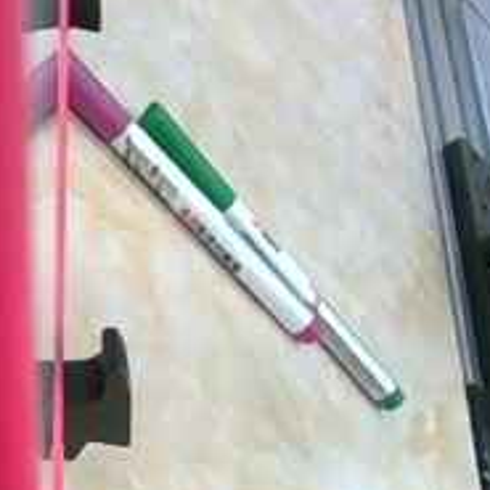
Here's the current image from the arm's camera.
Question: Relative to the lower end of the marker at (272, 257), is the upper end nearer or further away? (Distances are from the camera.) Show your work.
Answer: Ends: upper (147, 106); lower (398, 407)
Axis, lower to upper (right, down, forward): x=-0.59, y=-0.70, z=-0.40
Result: nearer

